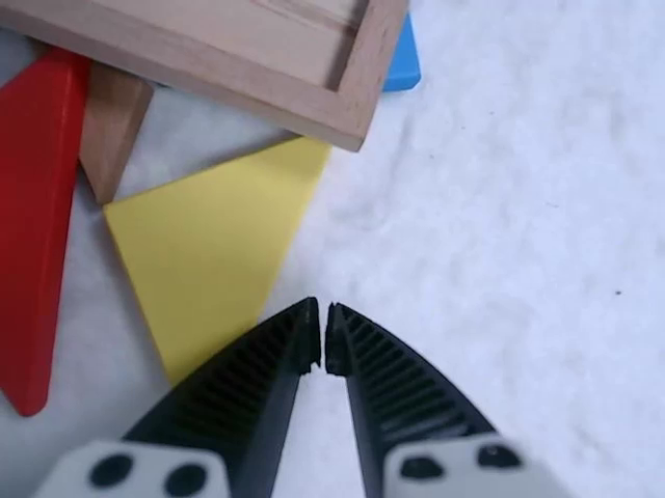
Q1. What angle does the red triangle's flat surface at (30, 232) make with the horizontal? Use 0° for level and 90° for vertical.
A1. 3 deg.

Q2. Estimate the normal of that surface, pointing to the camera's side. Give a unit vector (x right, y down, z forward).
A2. (0.13, 0.01, -0.99)

